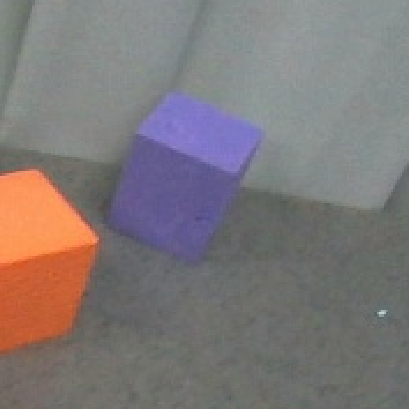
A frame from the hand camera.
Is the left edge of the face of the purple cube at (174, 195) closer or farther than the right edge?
Farther
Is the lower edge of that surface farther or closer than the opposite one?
Farther
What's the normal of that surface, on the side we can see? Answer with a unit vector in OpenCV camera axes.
(-0.34, 0.39, -0.85)
